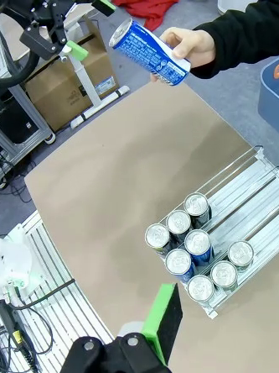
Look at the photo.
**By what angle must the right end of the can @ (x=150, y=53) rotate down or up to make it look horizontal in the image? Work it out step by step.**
Ends: right (x=183, y=79); left (x=117, y=27)
Result: Turn it 38° up.

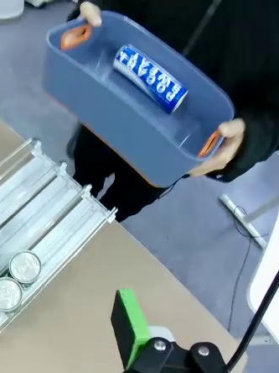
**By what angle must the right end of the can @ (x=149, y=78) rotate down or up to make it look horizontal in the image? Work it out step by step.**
Ends: right (x=180, y=104); left (x=117, y=53)
Result: Turn it 39° up.

